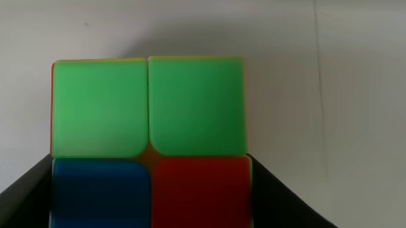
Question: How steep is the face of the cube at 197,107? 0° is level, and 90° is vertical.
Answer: 9°

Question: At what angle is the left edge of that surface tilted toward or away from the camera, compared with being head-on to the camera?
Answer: toward the camera by 9°

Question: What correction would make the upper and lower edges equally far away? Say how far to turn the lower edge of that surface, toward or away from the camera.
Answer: turn it away from the camera by 1°

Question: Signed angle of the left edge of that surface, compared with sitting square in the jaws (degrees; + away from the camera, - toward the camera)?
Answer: 0

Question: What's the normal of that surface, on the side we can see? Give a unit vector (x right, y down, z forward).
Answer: (0.17, 0.01, -0.99)

